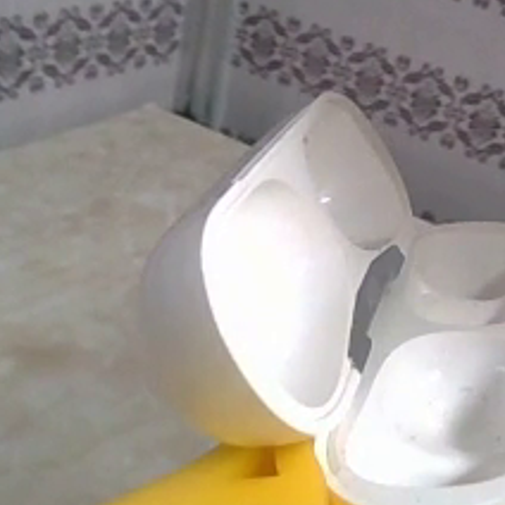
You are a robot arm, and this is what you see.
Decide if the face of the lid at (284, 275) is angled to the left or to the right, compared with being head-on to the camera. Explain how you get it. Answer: Normal (right, down, forward): (0.79, -0.41, -0.46)
Result: Right
